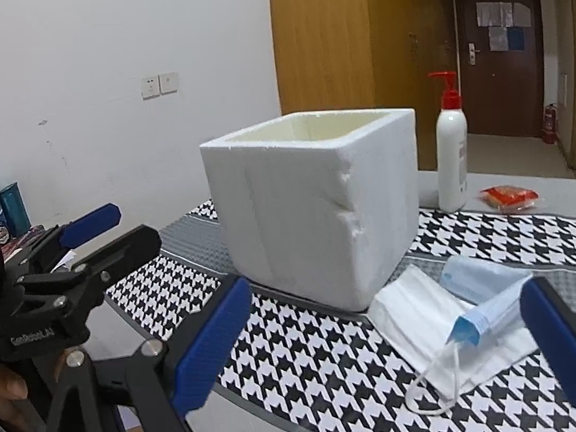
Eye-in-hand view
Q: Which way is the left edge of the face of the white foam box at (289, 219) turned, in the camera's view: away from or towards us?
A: away from us
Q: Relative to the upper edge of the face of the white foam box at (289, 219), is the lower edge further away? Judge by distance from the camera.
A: yes
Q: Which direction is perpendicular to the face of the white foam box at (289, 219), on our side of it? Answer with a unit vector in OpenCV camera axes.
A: (-0.60, 0.44, -0.67)
